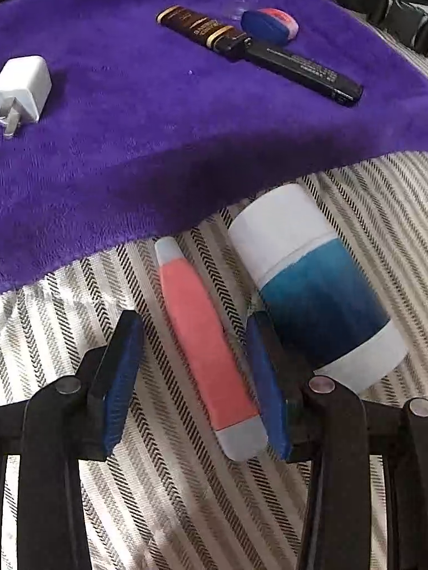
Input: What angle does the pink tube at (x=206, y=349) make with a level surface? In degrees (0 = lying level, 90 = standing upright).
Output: 4°
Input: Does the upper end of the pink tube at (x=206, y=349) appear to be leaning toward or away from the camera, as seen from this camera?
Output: away
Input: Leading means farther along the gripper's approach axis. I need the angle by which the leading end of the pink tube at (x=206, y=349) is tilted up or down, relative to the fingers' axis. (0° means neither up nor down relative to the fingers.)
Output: 46° up
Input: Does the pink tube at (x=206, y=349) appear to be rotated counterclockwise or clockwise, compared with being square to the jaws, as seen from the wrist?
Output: counterclockwise
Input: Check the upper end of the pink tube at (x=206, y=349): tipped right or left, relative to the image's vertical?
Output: left
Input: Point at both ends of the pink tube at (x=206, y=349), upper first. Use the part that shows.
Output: (x=161, y=237) and (x=253, y=458)
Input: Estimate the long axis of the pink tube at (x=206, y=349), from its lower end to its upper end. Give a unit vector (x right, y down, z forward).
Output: x=-0.38, y=-0.87, z=0.30
